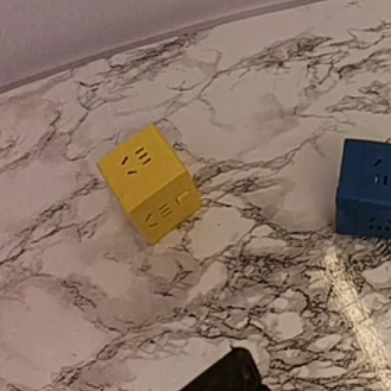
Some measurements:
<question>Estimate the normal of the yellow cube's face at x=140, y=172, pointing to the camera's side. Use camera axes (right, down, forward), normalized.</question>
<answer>x=-0.24, y=-0.46, z=-0.86</answer>
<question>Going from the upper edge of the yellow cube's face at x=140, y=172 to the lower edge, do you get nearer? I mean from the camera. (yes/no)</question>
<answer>yes</answer>
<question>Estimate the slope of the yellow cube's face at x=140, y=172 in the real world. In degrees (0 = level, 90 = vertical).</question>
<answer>1°</answer>
